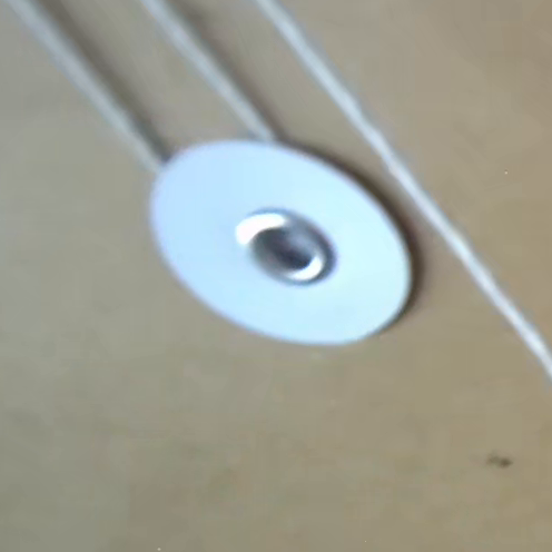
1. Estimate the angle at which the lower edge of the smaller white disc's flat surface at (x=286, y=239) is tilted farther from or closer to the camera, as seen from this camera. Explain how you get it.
Normal (right, down, forward): [-0.37, 0.51, -0.77]
Result: Farther from the camera by 31 degrees.
